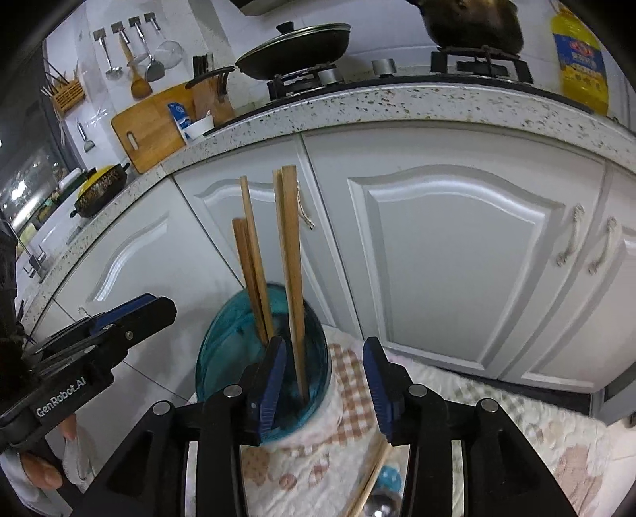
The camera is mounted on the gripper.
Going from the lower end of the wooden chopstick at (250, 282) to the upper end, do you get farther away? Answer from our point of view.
No.
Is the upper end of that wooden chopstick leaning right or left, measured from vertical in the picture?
Left.
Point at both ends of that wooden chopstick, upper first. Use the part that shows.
(238, 218) and (266, 346)
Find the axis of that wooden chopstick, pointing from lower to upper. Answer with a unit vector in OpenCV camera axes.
(-0.09, -0.94, -0.33)
